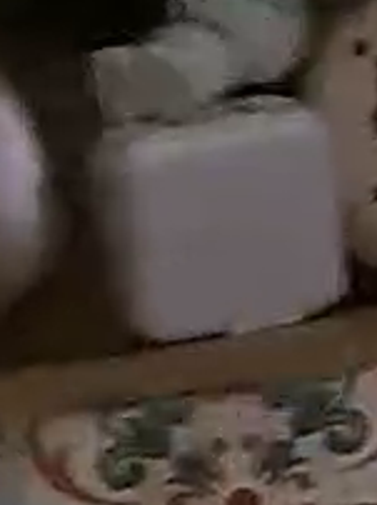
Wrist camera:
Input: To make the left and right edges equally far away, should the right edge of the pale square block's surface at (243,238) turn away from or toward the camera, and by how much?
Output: turn it 20 degrees toward the camera
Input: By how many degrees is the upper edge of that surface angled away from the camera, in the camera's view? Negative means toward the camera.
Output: -10
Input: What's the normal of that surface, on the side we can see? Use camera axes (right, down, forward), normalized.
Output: (0.30, 0.18, -0.94)
